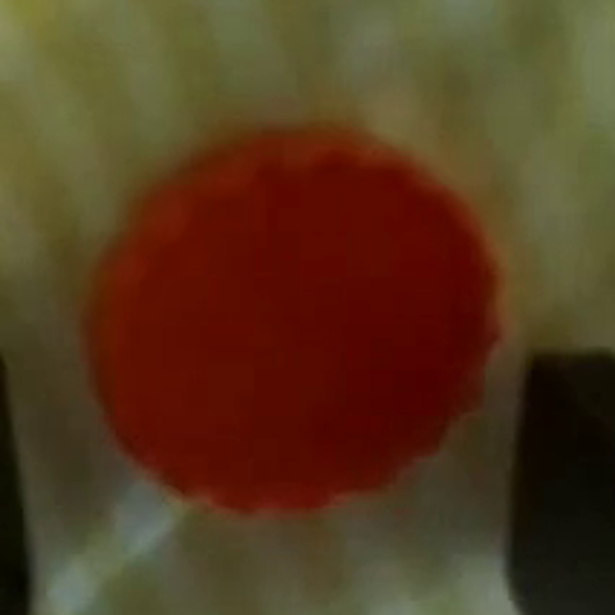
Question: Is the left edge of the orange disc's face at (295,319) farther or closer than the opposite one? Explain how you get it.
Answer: Normal (right, down, forward): x=0.18, y=0.50, z=-0.85
Result: closer

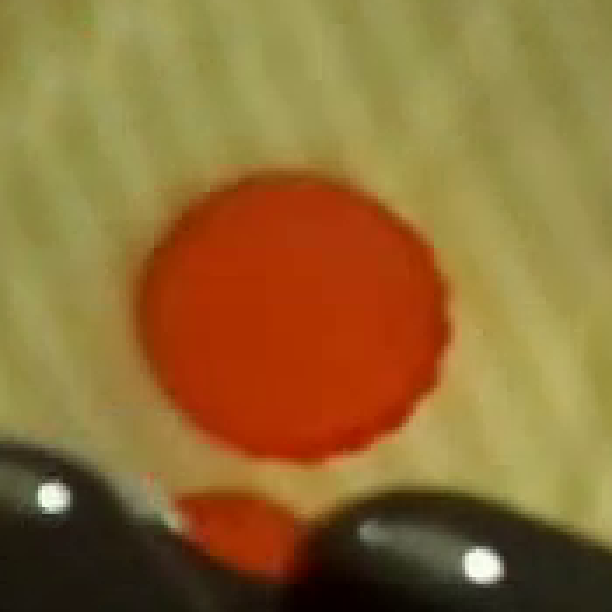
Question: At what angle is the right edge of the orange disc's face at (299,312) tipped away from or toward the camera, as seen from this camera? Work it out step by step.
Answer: Normal (right, down, forward): x=0.33, y=0.28, z=-0.90
Result: away from the camera by 20°

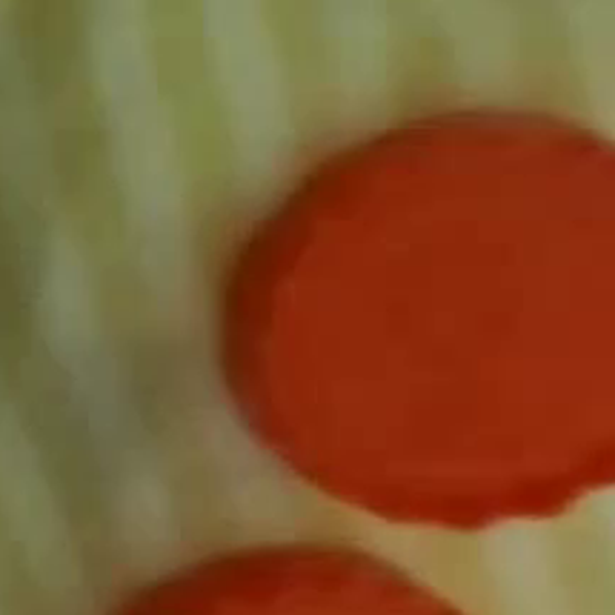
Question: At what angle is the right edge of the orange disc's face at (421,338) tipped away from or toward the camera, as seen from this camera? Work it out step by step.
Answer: Normal (right, down, forward): x=0.44, y=0.33, z=-0.84
Result: away from the camera by 30°

